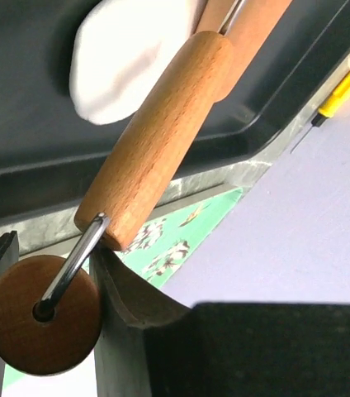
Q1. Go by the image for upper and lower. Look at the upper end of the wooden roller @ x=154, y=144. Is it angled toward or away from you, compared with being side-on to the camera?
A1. Away

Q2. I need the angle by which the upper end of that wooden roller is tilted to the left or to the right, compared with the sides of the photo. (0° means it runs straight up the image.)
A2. Right by 31 degrees

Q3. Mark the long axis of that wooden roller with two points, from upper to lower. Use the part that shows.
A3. x=221, y=35 and x=96, y=239

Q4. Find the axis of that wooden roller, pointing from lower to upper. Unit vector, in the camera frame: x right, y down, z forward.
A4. (0.44, -0.81, 0.39)

